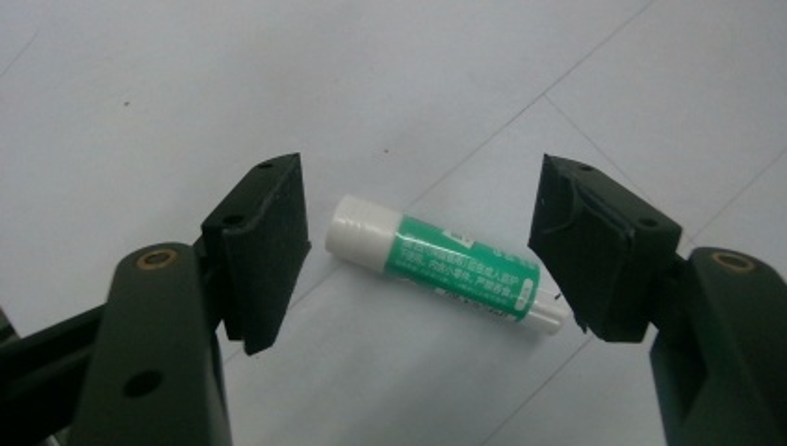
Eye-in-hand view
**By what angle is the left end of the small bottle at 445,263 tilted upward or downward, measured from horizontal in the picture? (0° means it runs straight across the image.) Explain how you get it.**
Ends: left 332,219; right 569,310
Result: up by 21°

